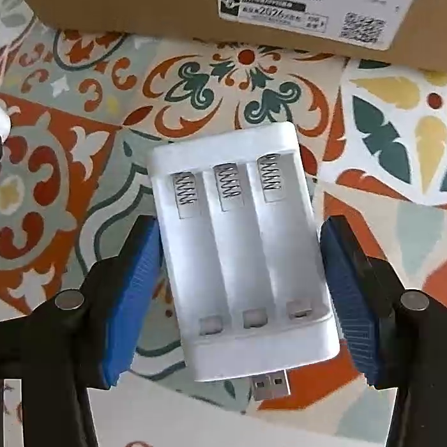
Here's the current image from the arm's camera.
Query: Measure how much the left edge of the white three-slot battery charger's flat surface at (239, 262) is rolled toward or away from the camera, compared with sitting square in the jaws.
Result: 0°
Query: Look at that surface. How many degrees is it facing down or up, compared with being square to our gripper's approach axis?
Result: up by 37°
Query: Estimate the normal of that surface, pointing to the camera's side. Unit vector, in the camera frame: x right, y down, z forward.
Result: [-0.04, -0.14, -0.99]
